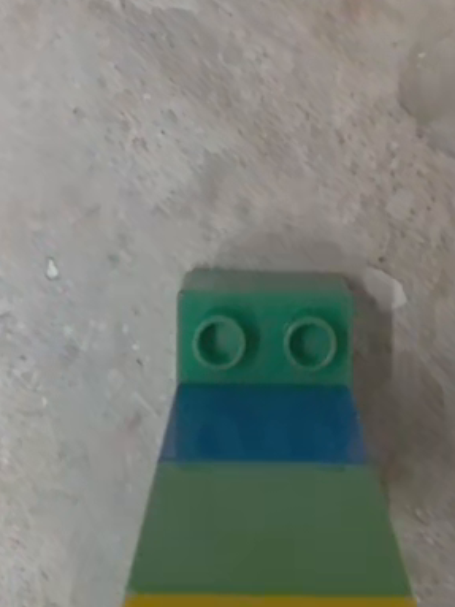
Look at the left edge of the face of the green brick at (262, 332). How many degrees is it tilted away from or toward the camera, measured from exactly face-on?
away from the camera by 2°
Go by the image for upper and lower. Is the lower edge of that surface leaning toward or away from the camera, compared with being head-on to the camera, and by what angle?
toward the camera by 2°
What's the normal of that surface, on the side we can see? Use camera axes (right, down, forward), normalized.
(-0.06, -0.07, -1.00)
